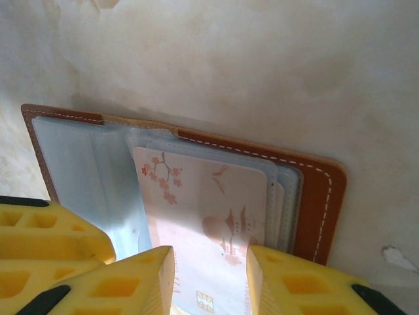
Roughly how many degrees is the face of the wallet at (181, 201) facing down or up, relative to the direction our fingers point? 0 degrees
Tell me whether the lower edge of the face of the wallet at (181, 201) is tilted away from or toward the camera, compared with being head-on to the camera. Away from the camera
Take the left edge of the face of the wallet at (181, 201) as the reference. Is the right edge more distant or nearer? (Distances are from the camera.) Nearer
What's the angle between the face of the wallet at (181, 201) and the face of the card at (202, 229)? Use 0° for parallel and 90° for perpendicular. 1 degree
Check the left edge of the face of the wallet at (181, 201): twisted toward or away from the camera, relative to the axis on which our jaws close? Away from the camera
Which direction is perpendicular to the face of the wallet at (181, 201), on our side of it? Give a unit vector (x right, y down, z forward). [-0.48, 0.38, -0.79]
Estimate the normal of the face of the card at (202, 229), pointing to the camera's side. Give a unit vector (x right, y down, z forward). [-0.48, 0.40, -0.78]
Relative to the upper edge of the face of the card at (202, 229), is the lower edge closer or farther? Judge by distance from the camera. Farther
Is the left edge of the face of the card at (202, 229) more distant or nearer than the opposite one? More distant
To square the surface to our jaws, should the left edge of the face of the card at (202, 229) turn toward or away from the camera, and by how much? Turn it toward the camera by 29 degrees
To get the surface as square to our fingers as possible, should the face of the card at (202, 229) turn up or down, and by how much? Turn it up by 2 degrees
